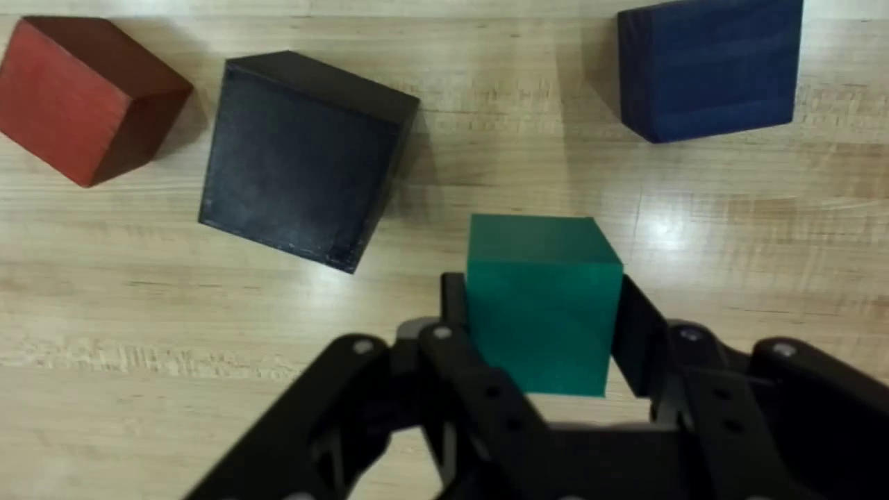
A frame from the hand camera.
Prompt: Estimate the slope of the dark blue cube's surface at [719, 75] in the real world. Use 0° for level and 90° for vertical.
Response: 1 degree

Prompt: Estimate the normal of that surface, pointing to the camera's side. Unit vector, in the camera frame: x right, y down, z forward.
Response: (-0.10, 0.38, -0.92)

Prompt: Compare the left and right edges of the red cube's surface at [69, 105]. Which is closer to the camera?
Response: the right edge

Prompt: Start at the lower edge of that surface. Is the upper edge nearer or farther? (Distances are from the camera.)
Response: nearer

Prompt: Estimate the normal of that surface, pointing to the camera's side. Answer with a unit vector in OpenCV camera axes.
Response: (-0.07, 0.41, -0.91)

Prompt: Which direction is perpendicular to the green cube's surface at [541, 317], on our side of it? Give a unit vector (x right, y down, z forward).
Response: (-0.05, 0.29, -0.96)

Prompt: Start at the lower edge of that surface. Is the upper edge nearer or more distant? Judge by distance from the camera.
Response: nearer

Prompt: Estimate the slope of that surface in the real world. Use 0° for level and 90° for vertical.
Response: 7 degrees

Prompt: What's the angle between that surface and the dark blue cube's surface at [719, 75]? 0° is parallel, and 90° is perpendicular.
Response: 6 degrees

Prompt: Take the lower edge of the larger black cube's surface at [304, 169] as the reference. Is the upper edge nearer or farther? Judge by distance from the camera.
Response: nearer

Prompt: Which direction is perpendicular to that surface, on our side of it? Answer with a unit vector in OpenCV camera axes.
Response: (-0.07, 0.39, -0.92)

